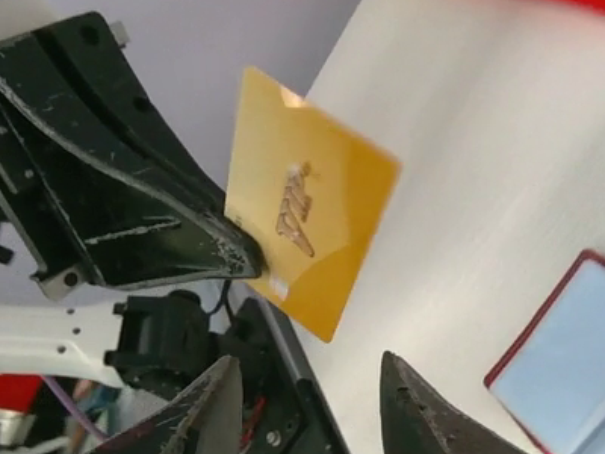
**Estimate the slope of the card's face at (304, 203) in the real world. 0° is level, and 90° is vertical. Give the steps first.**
Normal (right, down, forward): x=-0.62, y=0.44, z=-0.65
Up: x=-0.81, y=-0.34, z=-0.48
Result: 49°

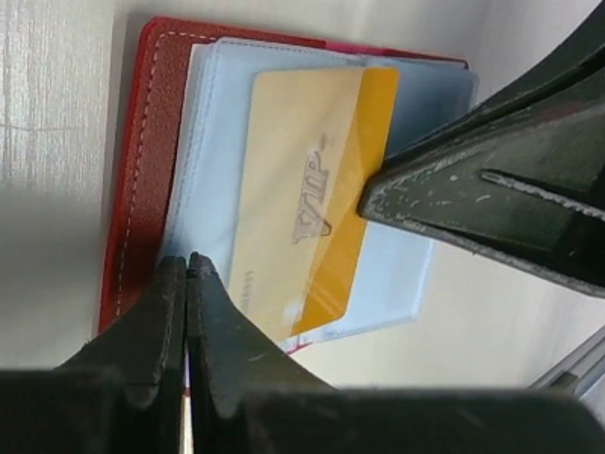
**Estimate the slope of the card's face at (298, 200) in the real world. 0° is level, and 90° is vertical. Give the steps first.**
Normal (right, down, forward): x=0.69, y=0.32, z=-0.65
Up: x=0.77, y=0.31, z=-0.56
Result: 7°

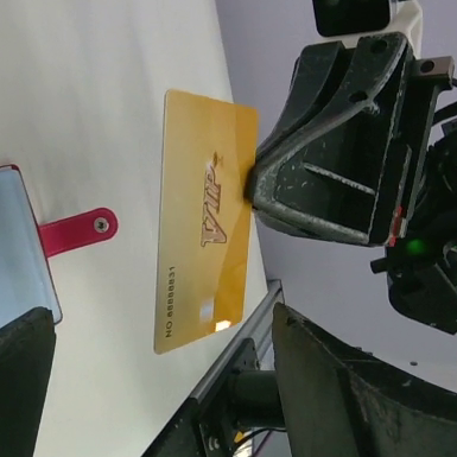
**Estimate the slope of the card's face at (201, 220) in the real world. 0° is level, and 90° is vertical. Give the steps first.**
Normal (right, down, forward): x=0.78, y=0.13, z=-0.61
Up: x=0.93, y=-0.14, z=-0.33
Result: 24°

